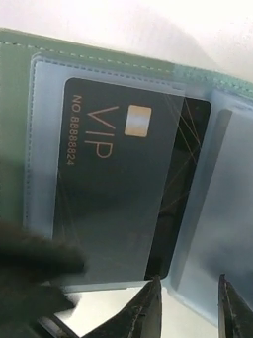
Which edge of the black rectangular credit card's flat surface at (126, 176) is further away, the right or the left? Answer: right
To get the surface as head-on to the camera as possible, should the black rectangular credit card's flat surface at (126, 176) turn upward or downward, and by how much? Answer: turn it up by 23 deg
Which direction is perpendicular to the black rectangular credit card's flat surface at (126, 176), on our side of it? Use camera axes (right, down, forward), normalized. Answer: [0.28, 0.37, -0.89]
